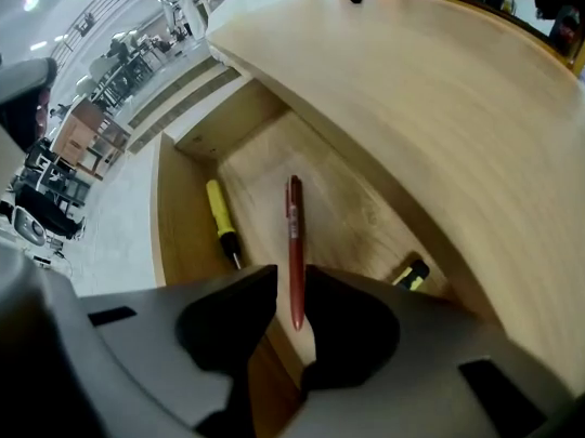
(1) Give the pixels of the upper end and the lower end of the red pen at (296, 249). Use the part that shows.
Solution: (293, 175) and (298, 330)
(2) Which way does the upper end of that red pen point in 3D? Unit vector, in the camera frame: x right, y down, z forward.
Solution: [-0.02, -0.98, 0.21]
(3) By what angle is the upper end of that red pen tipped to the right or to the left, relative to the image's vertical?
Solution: 2° to the left
